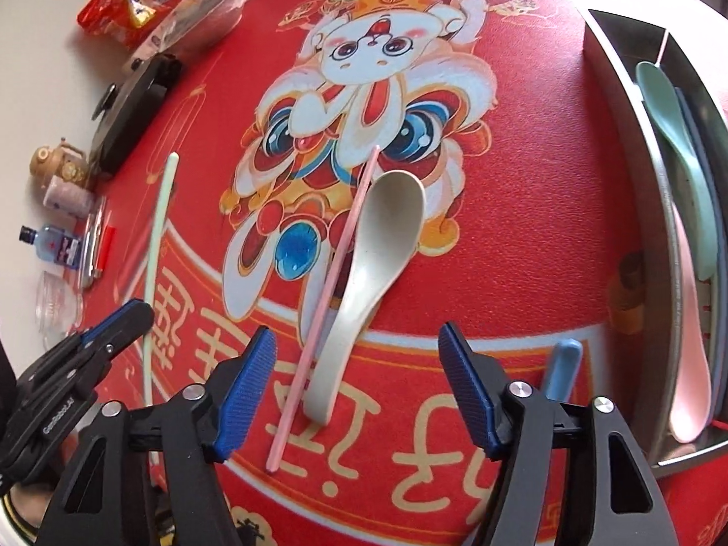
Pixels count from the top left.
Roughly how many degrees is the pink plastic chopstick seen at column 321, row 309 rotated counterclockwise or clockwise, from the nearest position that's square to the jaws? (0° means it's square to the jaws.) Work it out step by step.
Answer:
Ends: upper column 377, row 145; lower column 270, row 472
Axis, lower to upper (right, down, forward): [0.31, -0.95, 0.10]
Fingers: [-0.03, -0.31, 0.95]
Result: 19 deg clockwise.
